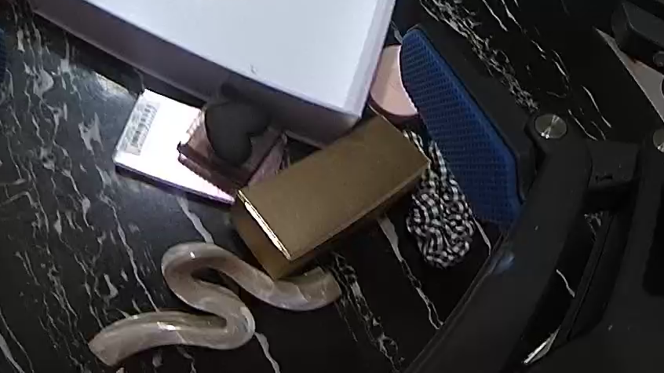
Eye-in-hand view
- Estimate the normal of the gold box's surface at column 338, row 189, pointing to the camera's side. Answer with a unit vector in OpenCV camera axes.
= x=0.43, y=-0.28, z=-0.86
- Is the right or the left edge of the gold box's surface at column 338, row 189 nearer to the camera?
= left
